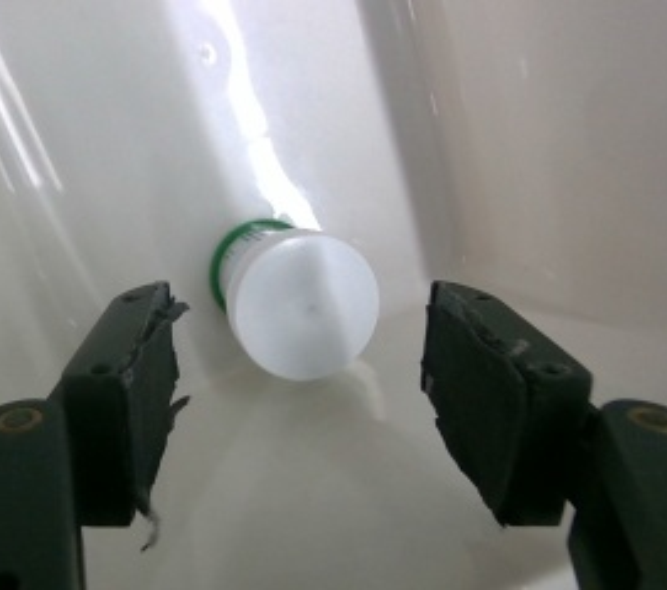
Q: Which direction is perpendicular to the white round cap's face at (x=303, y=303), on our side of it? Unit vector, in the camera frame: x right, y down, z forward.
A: (0.31, 0.12, -0.94)
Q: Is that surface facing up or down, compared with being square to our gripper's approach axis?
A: up
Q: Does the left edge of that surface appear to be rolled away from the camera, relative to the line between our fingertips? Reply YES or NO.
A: NO
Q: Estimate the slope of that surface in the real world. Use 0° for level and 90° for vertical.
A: 4 deg
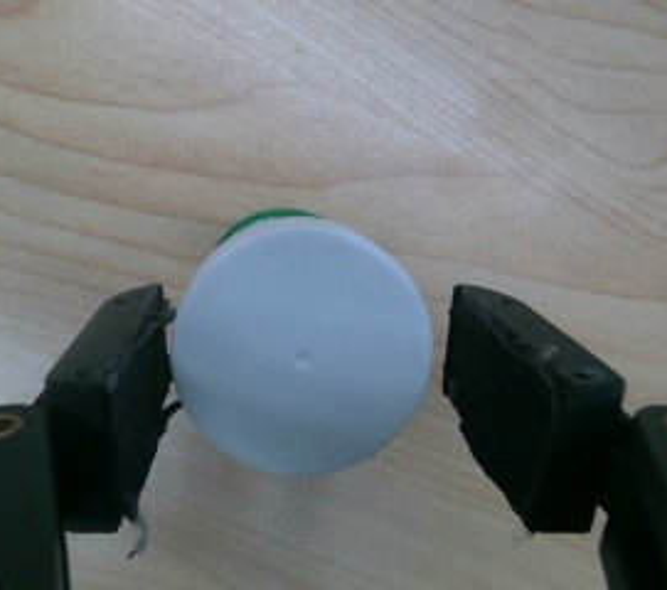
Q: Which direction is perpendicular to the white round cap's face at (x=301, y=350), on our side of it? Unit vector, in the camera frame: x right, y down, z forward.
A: (0.13, 0.22, -0.97)
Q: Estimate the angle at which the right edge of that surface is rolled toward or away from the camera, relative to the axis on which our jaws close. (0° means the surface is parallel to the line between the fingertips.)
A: 0 deg
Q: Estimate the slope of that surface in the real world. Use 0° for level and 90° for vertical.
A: 1 deg
